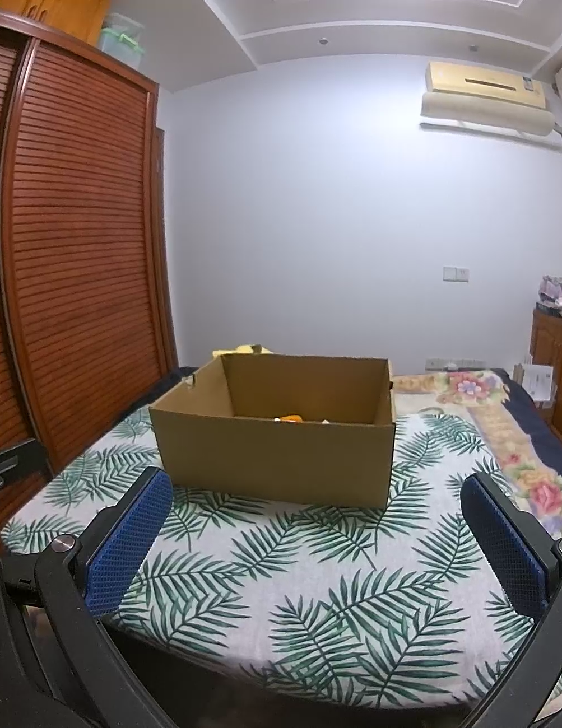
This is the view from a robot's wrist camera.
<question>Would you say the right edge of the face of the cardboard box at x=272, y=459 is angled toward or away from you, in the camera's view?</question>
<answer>Toward</answer>
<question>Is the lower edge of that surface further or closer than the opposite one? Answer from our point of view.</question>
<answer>Further</answer>
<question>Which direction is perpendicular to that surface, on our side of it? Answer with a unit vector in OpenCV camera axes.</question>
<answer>(-0.25, 0.36, -0.90)</answer>
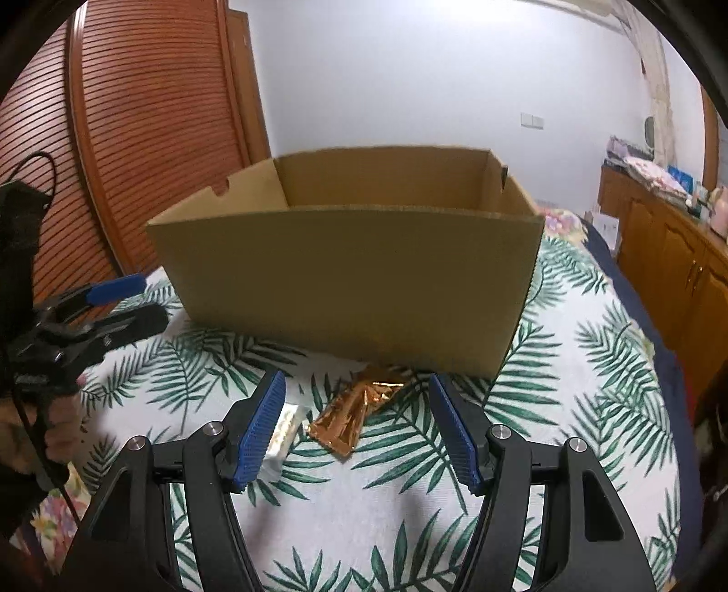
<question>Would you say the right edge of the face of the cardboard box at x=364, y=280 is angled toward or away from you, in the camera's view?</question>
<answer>Toward</answer>
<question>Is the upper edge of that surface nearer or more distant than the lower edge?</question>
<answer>Nearer</answer>
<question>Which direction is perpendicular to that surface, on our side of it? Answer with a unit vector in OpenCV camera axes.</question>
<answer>(-0.29, 0.64, -0.71)</answer>
